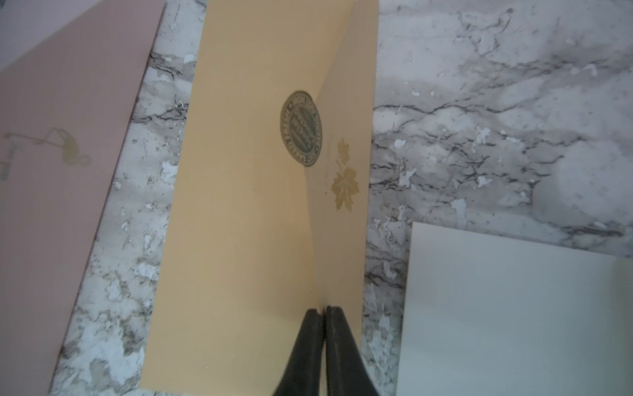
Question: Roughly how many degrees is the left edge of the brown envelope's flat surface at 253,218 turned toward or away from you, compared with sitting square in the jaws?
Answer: 2 degrees toward

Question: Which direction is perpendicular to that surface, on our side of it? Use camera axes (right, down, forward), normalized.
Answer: [0.03, -0.13, -0.99]

